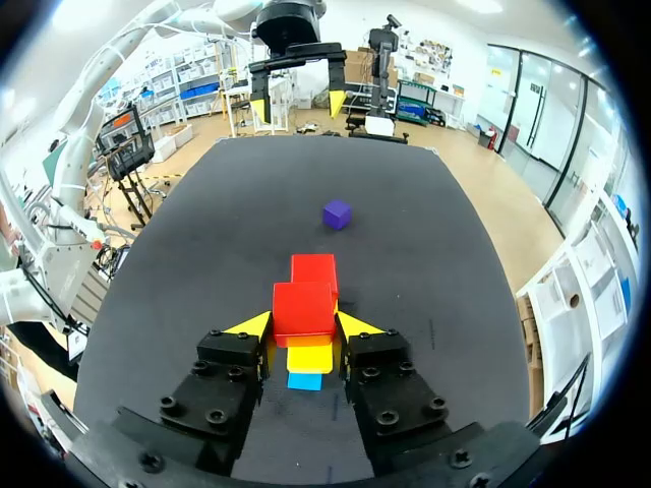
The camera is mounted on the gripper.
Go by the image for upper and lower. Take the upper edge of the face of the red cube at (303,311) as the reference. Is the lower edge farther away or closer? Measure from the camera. closer
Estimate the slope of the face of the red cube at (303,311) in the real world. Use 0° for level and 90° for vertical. 4°
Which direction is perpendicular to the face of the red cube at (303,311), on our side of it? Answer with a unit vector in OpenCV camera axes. (0.03, -0.59, -0.81)
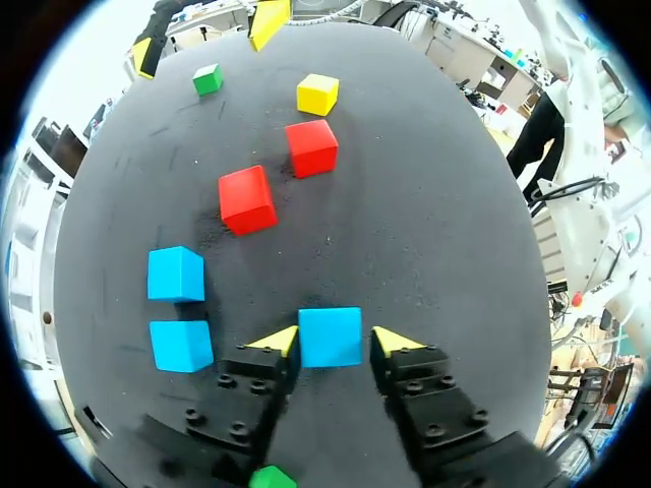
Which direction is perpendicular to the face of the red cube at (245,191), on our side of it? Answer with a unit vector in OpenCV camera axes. (0.03, -0.28, -0.96)
